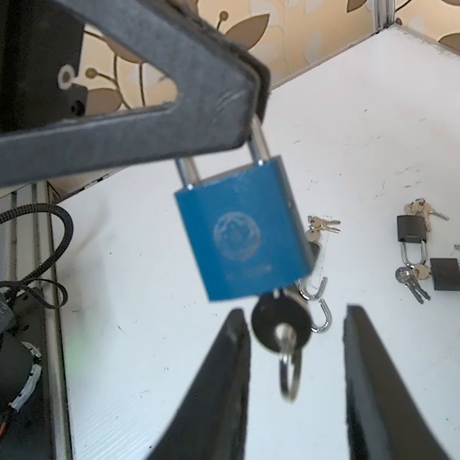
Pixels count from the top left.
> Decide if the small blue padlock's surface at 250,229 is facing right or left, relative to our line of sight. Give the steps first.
Normal (right, down, forward): x=-0.22, y=0.34, z=-0.91
Result: Left.
